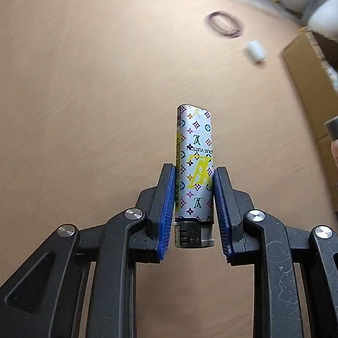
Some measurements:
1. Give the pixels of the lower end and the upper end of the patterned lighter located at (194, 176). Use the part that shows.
(192, 247) and (196, 104)
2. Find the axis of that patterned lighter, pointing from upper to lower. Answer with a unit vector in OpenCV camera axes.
[-0.07, 0.97, -0.24]
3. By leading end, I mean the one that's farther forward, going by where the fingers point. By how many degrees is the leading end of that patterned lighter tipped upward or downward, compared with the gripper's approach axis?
up by 46 degrees
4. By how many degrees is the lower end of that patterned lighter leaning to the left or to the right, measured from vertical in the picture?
left by 2 degrees
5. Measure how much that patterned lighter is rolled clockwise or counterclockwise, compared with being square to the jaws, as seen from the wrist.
CW by 2 degrees
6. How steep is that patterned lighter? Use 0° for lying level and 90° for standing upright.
1 degree
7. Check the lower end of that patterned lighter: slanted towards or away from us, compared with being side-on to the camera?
towards
